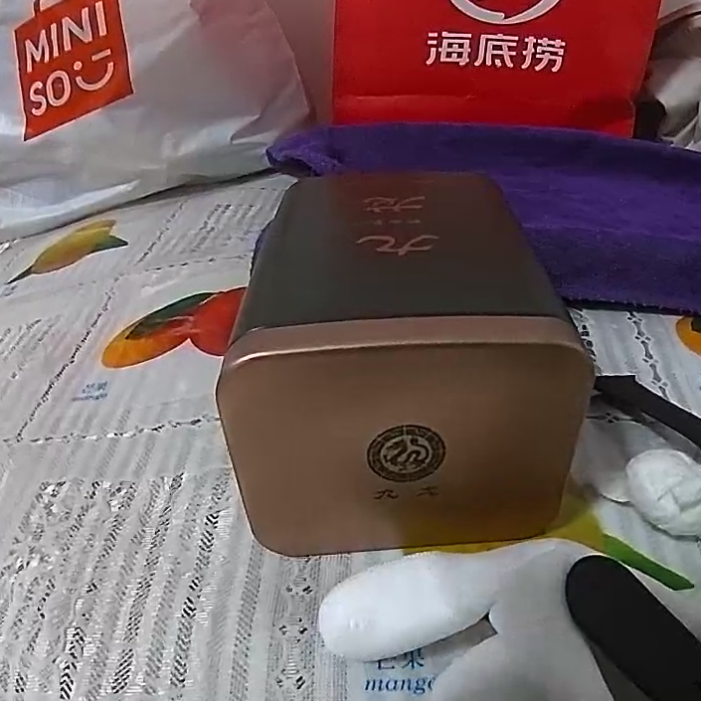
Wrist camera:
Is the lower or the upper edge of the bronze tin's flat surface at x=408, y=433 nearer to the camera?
Upper
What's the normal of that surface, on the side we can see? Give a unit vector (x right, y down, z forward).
[0.01, 0.50, -0.86]
